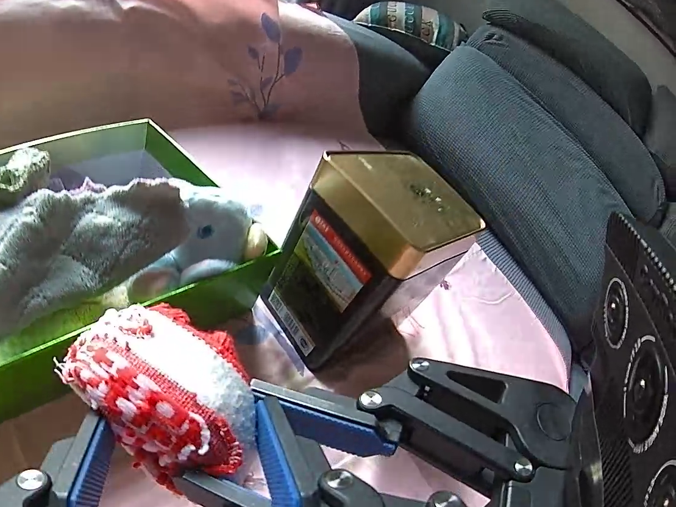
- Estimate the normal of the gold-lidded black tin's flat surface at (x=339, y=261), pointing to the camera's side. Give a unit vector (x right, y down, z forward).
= (-0.65, 0.20, -0.73)
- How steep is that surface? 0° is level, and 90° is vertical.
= 90°.
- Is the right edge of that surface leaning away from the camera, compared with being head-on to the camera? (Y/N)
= N
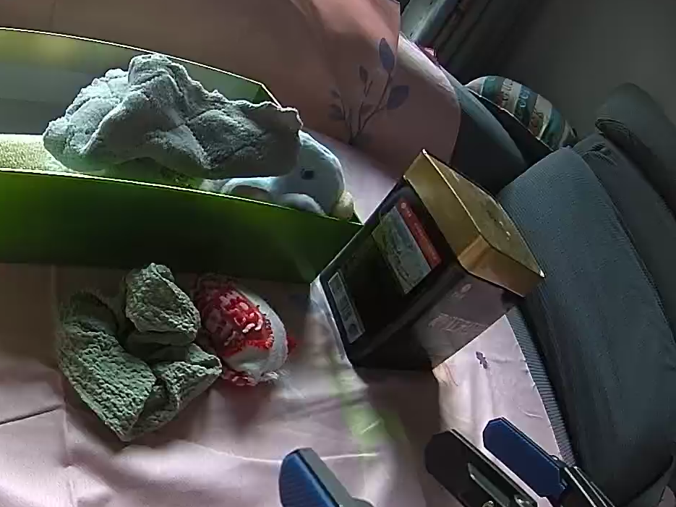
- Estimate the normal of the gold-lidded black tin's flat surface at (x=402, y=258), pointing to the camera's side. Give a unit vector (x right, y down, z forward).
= (-0.71, -0.16, -0.68)
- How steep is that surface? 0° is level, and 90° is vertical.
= 89°.
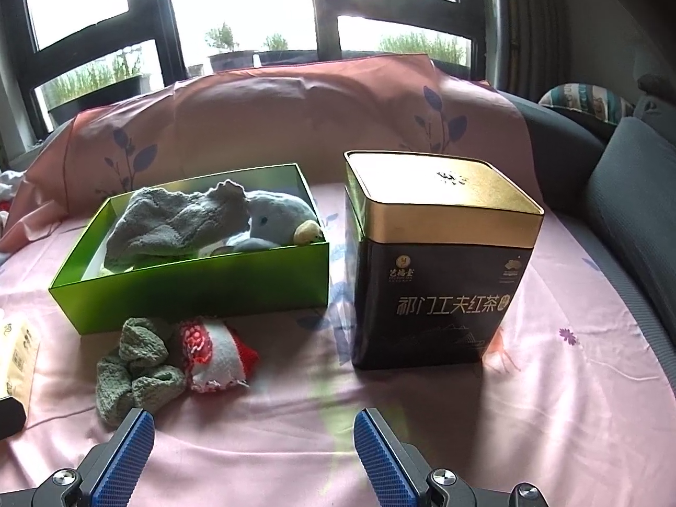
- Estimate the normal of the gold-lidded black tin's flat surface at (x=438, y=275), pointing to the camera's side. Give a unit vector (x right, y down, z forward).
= (0.10, 0.56, -0.82)
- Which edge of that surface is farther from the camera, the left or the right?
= Right.
